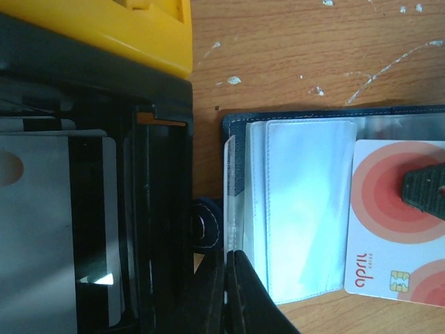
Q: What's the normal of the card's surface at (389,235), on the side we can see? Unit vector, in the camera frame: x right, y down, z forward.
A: x=-0.10, y=0.16, z=-0.98
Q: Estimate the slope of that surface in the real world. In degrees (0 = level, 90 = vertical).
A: 23 degrees
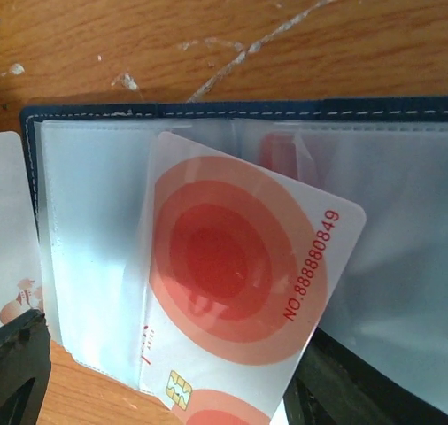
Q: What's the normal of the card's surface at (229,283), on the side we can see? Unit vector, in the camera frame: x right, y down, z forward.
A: x=-0.44, y=0.19, z=-0.88
